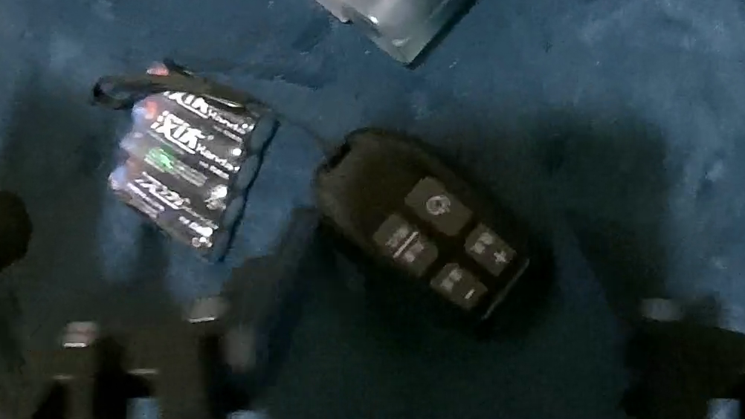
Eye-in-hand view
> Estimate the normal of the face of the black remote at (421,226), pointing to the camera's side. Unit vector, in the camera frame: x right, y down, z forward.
[-0.26, -0.16, -0.95]
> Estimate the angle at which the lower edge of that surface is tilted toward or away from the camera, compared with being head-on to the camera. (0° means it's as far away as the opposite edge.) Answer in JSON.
{"direction": "toward", "degrees": 7}
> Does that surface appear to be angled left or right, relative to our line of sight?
Left
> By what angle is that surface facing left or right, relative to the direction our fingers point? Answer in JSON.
{"direction": "left", "degrees": 11}
